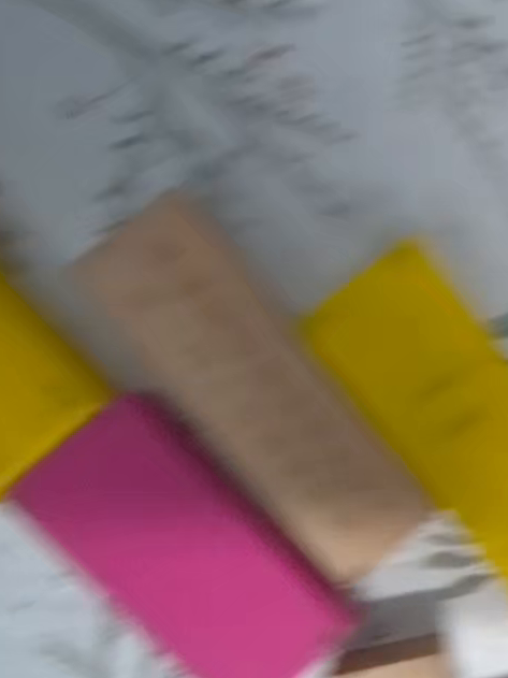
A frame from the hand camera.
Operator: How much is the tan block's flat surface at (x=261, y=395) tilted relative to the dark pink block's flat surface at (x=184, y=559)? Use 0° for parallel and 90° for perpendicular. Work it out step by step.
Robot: Normal (right, down, forward): x=-0.30, y=-0.02, z=-0.96
Other normal: x=-0.28, y=-0.07, z=-0.96
Result: 3 deg
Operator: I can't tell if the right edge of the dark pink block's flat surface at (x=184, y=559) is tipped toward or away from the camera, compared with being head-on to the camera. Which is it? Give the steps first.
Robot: Normal (right, down, forward): x=-0.28, y=-0.07, z=-0.96
Result: Toward the camera
